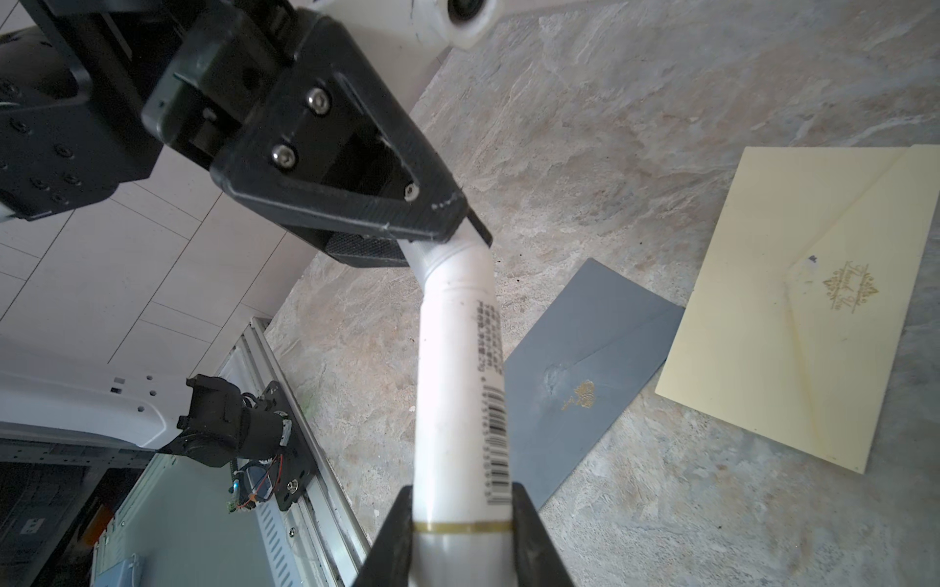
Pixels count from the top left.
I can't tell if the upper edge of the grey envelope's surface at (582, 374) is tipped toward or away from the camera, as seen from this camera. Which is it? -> Away.
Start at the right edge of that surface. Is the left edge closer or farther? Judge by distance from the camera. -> Farther.
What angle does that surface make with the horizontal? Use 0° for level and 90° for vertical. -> 1°.
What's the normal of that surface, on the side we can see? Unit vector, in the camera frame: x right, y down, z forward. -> (-0.49, -0.45, -0.75)
